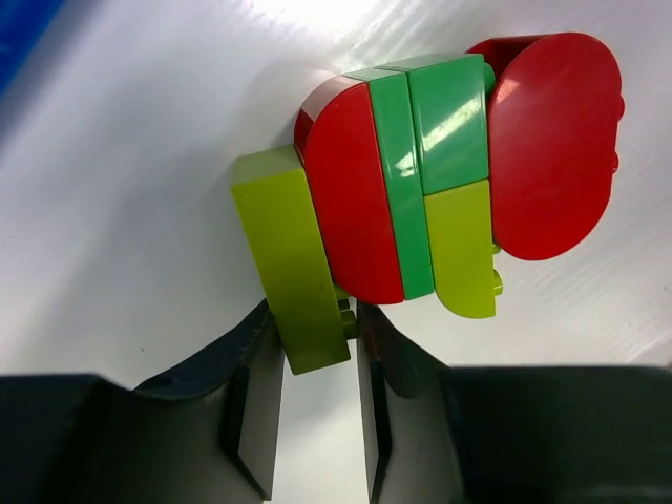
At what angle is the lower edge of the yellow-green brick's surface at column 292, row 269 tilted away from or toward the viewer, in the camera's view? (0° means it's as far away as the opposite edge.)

28° away

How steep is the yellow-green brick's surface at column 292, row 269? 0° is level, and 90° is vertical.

1°

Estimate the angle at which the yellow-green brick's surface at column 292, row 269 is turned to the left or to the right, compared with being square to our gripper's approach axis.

10° right

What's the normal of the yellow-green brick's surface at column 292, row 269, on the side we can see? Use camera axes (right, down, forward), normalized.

(0.16, 0.43, -0.89)

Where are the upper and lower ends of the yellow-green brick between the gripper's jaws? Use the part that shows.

column 258, row 152 and column 325, row 367

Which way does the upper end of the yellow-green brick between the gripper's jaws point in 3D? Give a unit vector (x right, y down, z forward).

(-0.22, -0.86, -0.45)

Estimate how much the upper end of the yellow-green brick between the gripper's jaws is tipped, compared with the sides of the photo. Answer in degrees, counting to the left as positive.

17

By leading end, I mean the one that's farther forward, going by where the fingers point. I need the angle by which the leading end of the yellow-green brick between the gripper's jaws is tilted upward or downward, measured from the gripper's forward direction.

68° up

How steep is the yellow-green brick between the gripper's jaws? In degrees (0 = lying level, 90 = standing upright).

0°

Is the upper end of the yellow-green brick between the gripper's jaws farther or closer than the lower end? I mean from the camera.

closer

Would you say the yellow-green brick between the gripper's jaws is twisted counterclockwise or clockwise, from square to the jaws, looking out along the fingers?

CCW

